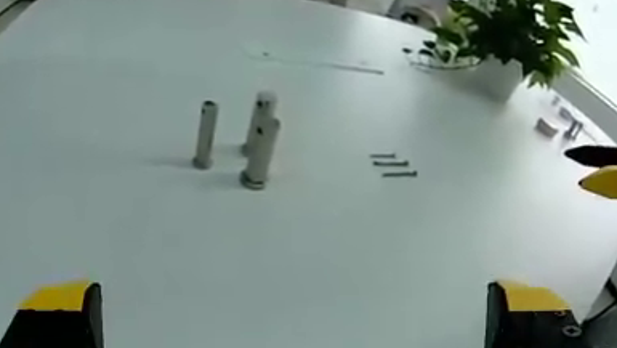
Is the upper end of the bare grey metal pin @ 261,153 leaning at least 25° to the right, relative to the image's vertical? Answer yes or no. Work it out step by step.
Ends: upper 271,116; lower 251,189
Result: No
